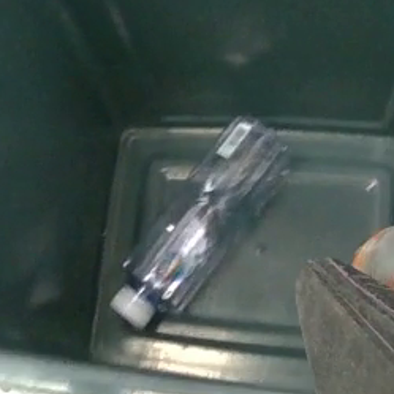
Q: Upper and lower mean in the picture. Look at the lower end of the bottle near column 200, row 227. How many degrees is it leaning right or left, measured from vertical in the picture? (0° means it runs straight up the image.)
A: Left by 37 degrees.
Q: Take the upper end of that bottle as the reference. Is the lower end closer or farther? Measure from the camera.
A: Closer.
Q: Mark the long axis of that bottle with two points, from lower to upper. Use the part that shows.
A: column 127, row 322 and column 274, row 131
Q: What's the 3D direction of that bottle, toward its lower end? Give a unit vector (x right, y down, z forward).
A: x=-0.59, y=0.77, z=-0.23
